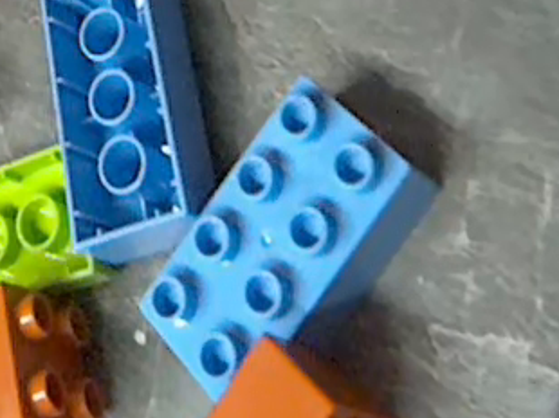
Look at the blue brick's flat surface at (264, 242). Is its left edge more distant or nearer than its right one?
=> More distant.
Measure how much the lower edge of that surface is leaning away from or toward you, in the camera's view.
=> Toward by 11 degrees.
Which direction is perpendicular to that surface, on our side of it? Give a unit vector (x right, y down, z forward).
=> (-0.42, -0.19, -0.89)
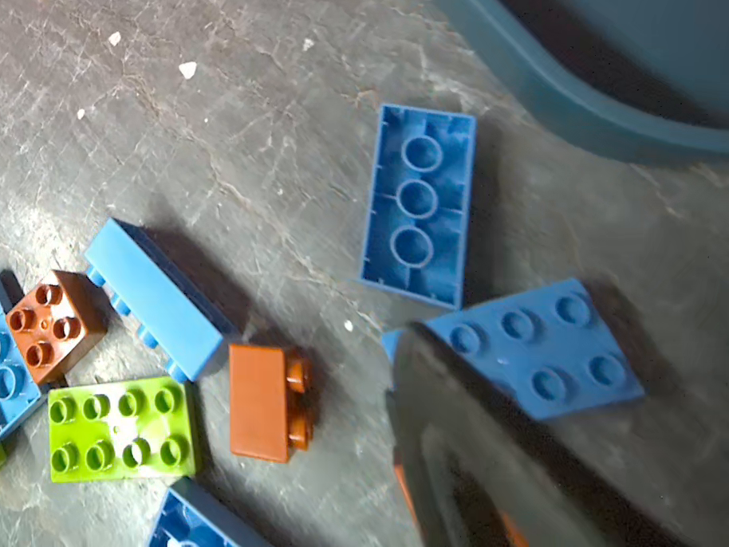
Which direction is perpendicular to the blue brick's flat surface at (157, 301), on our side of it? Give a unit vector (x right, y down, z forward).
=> (-0.02, -0.08, -1.00)
